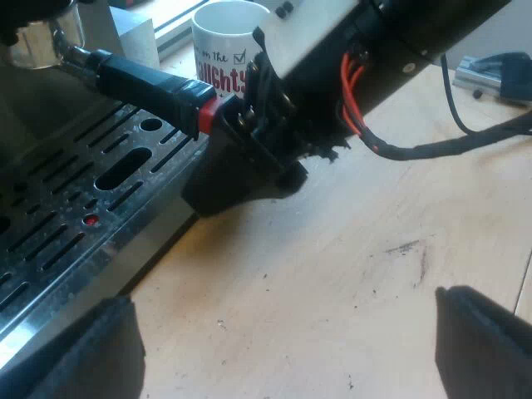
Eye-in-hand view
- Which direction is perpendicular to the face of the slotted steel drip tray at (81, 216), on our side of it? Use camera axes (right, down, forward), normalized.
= x=0.02, y=-0.72, z=-0.69
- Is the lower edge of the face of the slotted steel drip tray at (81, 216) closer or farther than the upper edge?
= closer
